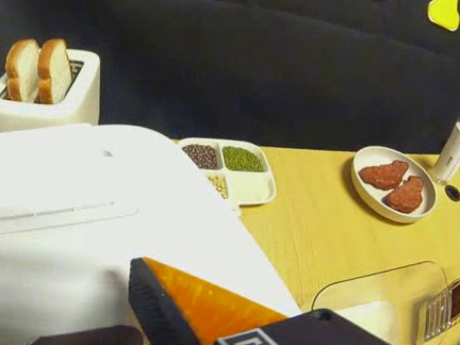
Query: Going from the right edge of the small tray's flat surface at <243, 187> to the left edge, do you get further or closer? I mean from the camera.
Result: Closer
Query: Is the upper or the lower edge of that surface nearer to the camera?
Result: Lower
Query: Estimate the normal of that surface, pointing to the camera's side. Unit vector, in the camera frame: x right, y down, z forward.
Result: (0.29, -0.71, -0.65)
